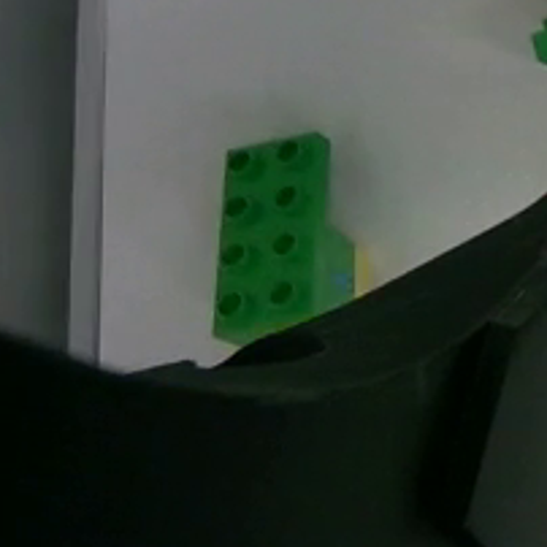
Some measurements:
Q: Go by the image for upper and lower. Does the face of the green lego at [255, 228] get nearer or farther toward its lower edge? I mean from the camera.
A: Nearer.
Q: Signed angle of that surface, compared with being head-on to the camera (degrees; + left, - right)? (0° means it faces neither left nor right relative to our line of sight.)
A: 32
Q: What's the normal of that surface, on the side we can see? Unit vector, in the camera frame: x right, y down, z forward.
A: x=-0.50, y=-0.28, z=-0.82
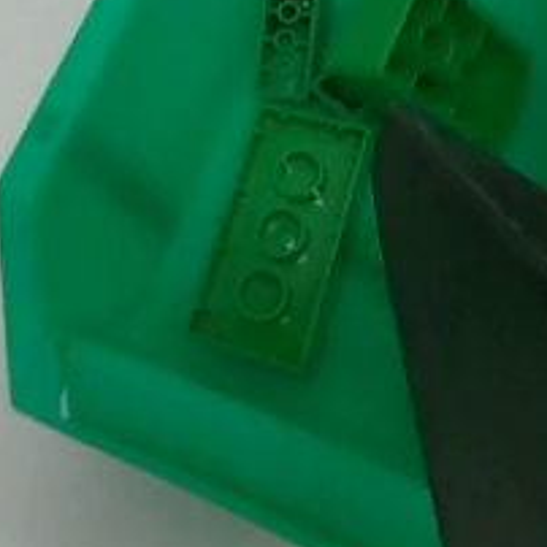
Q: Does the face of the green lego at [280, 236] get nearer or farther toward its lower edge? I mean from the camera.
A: Nearer.
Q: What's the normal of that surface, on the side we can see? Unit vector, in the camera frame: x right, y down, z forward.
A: x=-0.27, y=-0.23, z=-0.94
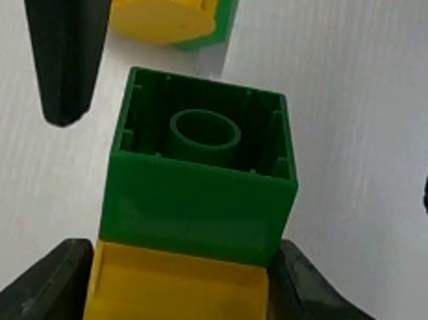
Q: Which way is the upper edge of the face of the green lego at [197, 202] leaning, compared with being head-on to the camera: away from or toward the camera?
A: Toward.
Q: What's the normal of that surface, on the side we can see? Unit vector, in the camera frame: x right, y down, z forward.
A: x=-0.03, y=0.56, z=-0.83
